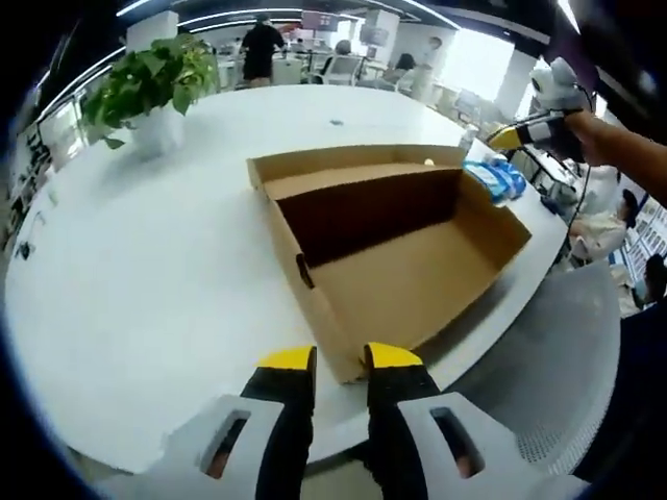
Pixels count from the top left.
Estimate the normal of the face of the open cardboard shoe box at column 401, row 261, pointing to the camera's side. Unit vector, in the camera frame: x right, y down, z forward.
(0.13, -0.56, -0.82)
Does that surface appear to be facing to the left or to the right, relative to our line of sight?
Right.
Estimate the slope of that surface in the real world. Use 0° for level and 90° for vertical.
2 deg.
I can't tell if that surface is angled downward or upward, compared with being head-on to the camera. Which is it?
Up.
